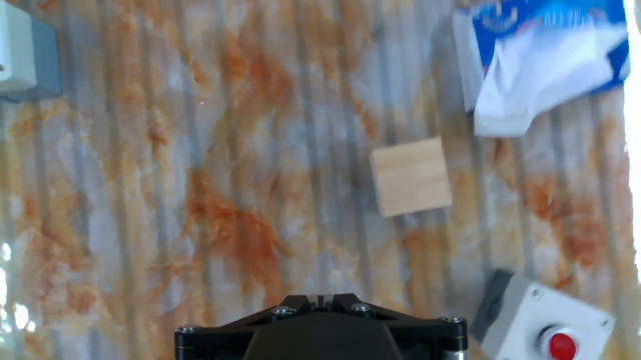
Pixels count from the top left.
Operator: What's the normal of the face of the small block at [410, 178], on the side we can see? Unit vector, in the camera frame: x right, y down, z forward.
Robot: x=-0.05, y=-0.04, z=-1.00
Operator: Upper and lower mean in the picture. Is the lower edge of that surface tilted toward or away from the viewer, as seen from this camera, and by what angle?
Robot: 2° toward the viewer
